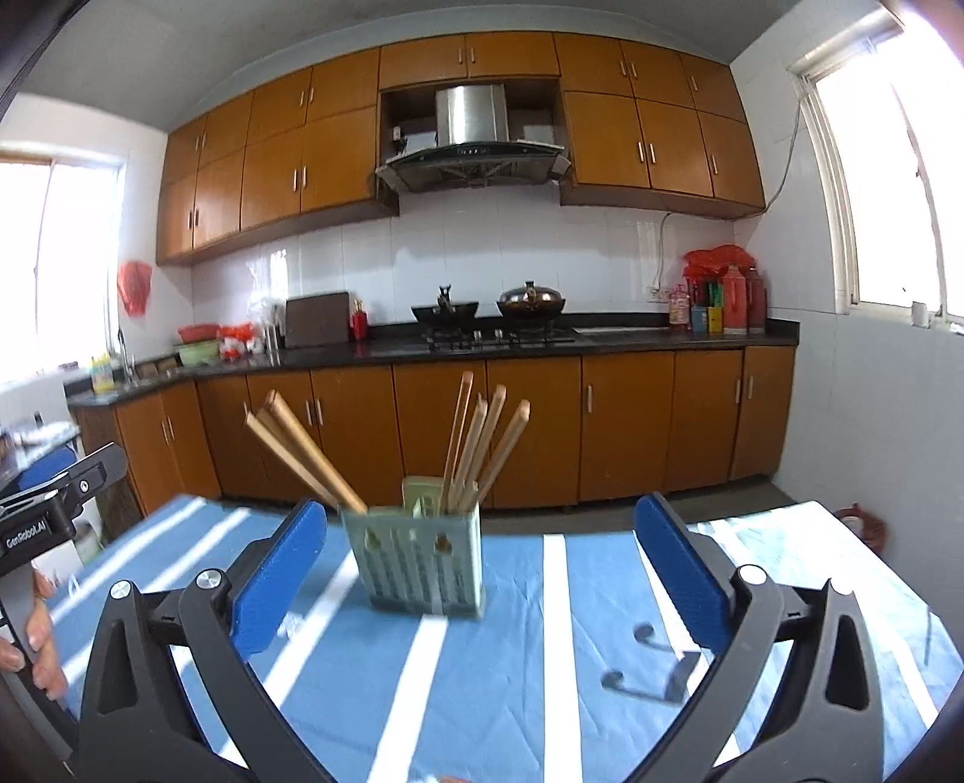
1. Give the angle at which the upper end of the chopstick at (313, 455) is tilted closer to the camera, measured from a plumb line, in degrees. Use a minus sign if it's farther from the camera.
6
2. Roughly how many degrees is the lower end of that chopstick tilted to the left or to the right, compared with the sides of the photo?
38° to the right
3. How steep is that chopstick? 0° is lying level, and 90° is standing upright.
65°
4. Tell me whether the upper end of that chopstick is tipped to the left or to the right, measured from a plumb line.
to the left
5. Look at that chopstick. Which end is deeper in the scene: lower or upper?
the lower end
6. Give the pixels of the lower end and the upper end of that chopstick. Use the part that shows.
(363, 515) and (268, 392)
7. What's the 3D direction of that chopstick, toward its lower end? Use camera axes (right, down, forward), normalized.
[0.36, 0.79, 0.49]
